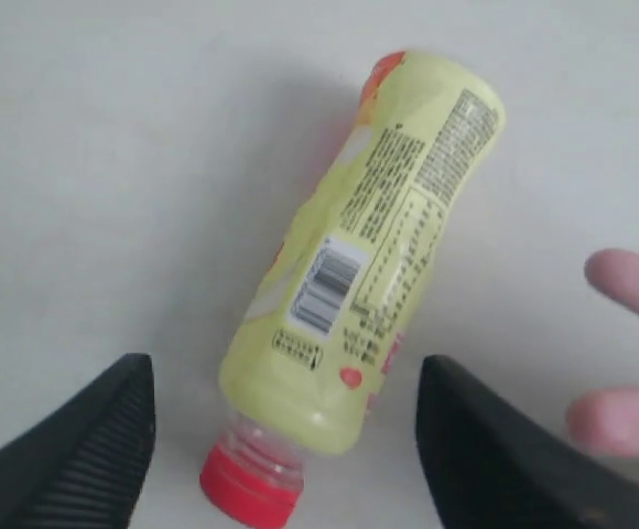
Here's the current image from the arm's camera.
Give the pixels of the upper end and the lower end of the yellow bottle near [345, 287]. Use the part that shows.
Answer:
[451, 60] and [238, 519]
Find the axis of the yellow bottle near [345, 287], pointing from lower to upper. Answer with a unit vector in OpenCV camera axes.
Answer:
[0.43, -0.90, 0.12]
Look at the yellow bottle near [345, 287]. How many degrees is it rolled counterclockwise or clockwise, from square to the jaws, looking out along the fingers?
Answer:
Clockwise by 27 degrees
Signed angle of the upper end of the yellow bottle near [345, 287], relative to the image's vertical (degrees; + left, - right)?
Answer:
-25
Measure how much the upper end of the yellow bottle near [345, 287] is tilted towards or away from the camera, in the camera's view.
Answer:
Away from the camera by 7 degrees
